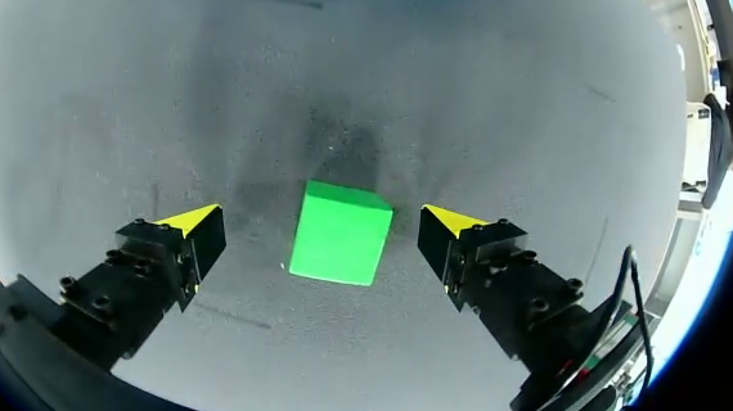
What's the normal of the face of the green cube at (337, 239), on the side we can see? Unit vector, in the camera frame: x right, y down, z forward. x=0.15, y=0.24, z=-0.96
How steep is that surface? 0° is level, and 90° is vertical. 1 degree.
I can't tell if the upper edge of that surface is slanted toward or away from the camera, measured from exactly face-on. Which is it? Toward.
